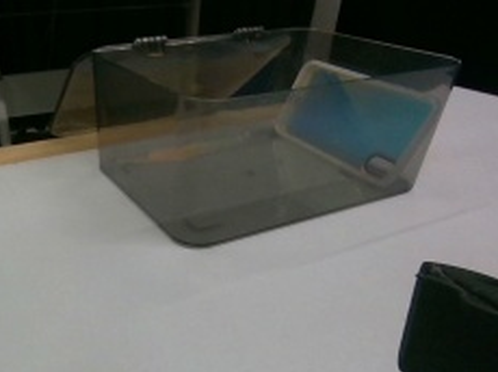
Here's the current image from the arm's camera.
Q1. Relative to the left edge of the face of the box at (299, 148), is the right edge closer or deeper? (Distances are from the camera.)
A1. deeper

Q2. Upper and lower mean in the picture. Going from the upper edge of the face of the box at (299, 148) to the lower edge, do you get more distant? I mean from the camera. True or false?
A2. true

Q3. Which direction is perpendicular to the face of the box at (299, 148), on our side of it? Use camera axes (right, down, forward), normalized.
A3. [0.59, 0.43, -0.69]

